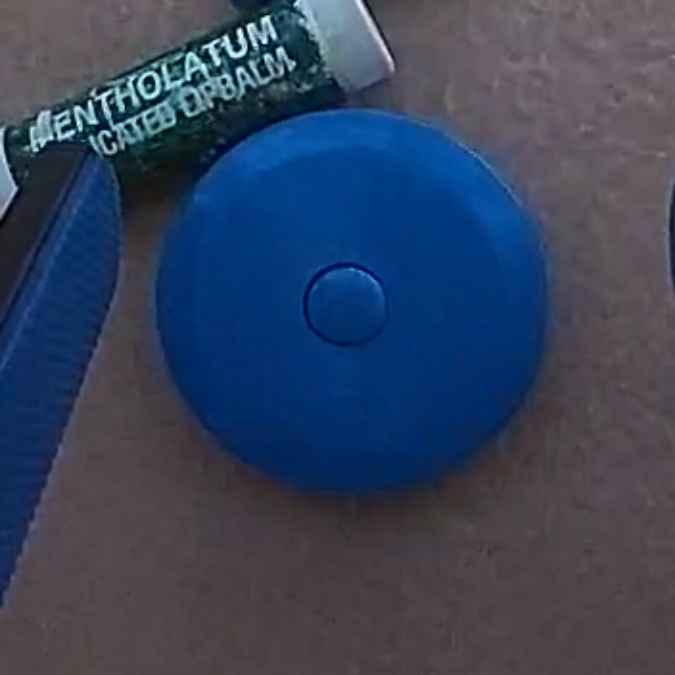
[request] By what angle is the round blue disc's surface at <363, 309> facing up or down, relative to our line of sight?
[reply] Down by 4°.
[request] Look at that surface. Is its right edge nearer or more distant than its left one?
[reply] Nearer.
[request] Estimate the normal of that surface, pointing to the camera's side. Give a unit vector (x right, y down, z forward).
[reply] [-0.16, 0.08, -0.98]
